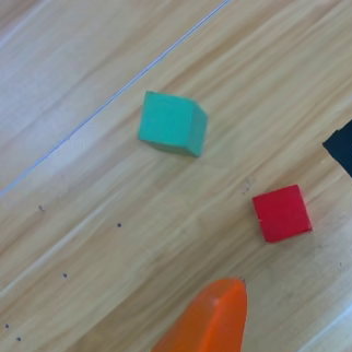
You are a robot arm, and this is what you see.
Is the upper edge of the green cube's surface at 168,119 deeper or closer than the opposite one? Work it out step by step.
Normal (right, down, forward): x=-0.32, y=-0.13, z=-0.94
Result: Deeper.
